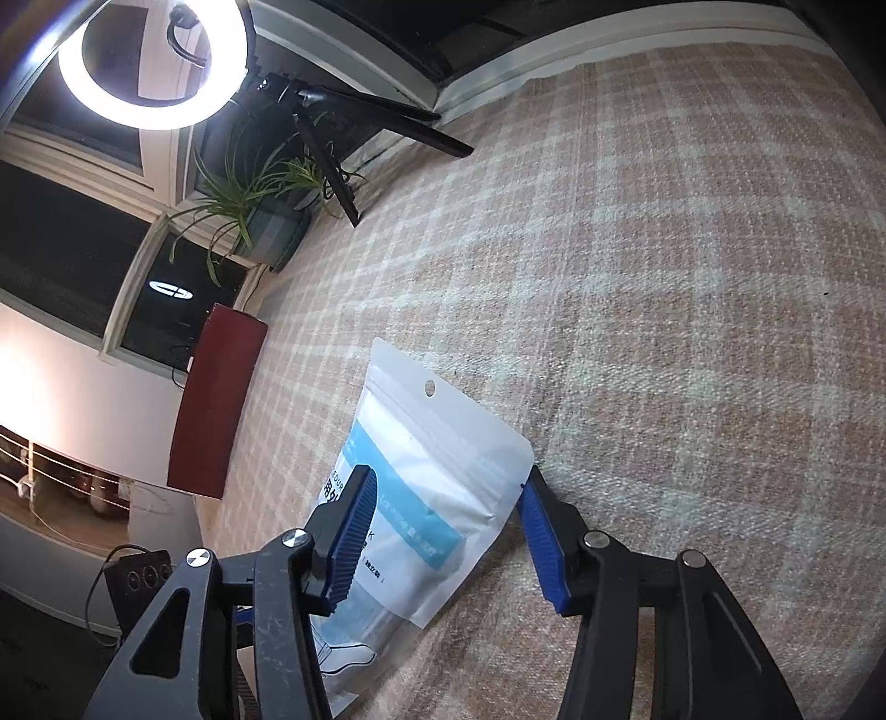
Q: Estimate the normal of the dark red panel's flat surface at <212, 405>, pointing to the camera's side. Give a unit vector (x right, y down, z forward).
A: (0.69, 0.02, -0.73)
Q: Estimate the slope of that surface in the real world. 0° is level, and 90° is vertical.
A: 90 deg
